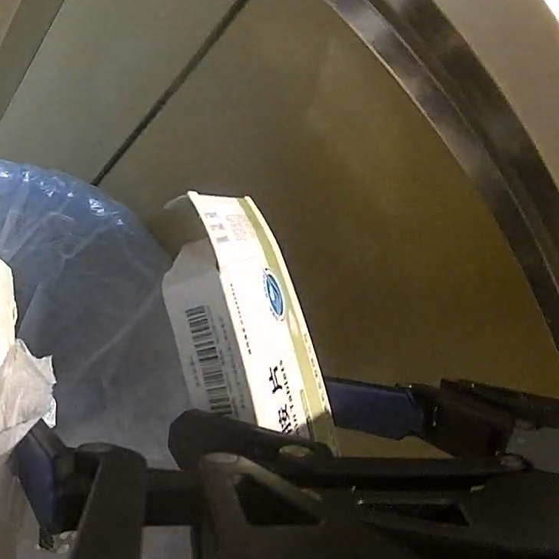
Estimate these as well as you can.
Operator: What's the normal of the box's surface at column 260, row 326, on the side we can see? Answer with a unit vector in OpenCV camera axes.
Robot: x=0.86, y=-0.32, z=-0.39
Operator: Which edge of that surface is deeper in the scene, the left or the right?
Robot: Right
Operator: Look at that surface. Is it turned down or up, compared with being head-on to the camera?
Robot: Up
